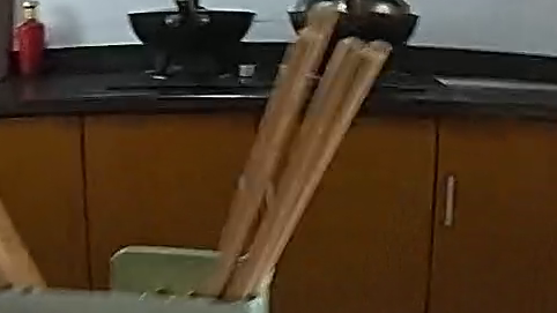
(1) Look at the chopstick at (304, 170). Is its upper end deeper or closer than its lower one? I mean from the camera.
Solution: Closer
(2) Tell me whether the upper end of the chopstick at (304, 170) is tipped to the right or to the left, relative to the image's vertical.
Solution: Right
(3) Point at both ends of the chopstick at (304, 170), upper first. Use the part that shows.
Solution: (367, 36) and (242, 305)
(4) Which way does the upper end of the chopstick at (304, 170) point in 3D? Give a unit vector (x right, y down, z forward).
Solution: [0.35, -0.80, -0.48]
